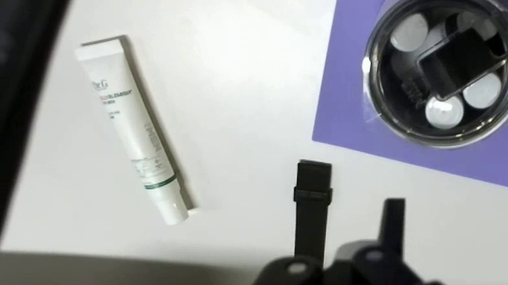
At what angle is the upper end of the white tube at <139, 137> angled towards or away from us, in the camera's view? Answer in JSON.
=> {"direction": "towards", "degrees": 12}
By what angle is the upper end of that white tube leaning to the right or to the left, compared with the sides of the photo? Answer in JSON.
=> {"direction": "left", "degrees": 25}
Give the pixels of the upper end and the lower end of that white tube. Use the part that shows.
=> <96, 42> and <178, 222>
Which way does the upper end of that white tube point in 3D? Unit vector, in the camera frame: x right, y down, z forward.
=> [-0.30, -0.92, -0.27]
